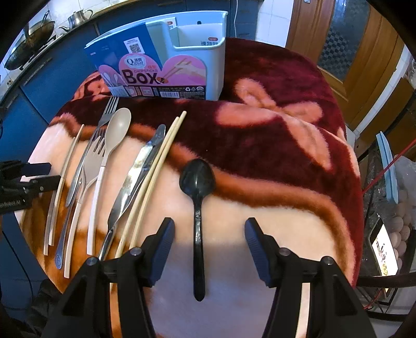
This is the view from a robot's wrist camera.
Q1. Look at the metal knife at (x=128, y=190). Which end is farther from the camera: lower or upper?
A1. upper

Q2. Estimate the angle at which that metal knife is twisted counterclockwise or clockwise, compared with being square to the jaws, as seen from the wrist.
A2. 23° clockwise

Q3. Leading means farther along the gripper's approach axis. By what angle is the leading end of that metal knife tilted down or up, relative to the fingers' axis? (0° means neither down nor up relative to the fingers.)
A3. 50° up

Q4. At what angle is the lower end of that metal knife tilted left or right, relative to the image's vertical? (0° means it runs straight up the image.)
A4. 26° left

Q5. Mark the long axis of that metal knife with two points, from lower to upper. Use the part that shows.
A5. (x=100, y=260) and (x=165, y=125)

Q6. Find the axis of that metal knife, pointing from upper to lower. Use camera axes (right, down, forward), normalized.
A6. [-0.31, 0.83, -0.47]

